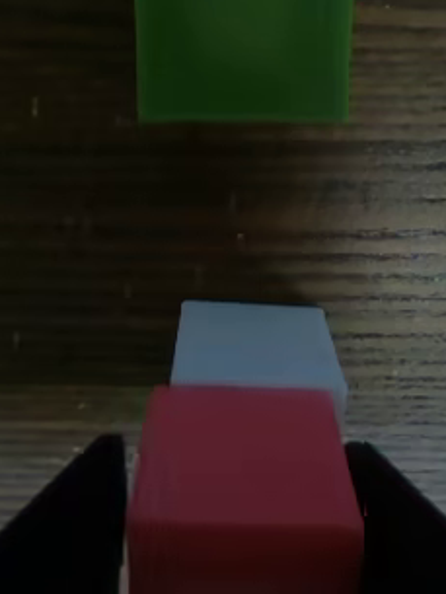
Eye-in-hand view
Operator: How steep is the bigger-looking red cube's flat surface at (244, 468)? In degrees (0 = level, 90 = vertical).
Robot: 84°
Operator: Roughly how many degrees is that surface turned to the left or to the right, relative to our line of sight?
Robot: To the right by 6°
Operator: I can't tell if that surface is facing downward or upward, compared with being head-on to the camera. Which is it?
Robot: Upward
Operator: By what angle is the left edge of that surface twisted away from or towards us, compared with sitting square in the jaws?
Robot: Towards us by 4°
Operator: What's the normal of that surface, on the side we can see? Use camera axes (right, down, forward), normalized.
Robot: [0.05, -0.86, -0.51]
